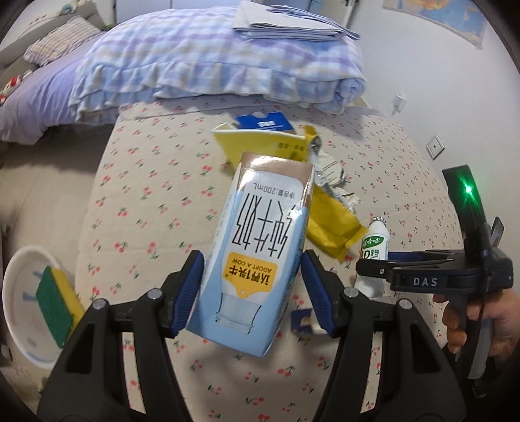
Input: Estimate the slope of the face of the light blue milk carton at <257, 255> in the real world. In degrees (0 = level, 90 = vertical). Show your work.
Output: Normal (right, down, forward): [-0.06, -0.30, -0.95]
Up: [0.18, -0.50, -0.85]
Result: 19°.
